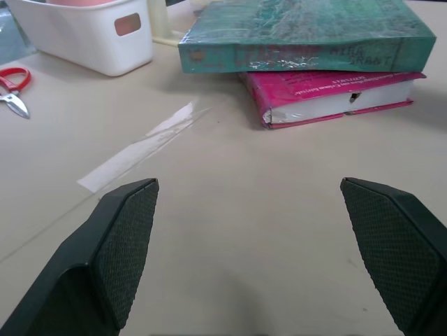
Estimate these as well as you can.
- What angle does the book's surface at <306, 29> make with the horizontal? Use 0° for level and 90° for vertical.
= 3 deg
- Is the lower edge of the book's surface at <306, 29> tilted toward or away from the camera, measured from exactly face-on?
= Toward the camera
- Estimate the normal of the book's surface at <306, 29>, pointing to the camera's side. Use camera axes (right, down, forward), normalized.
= x=-0.09, y=-0.72, z=-0.69
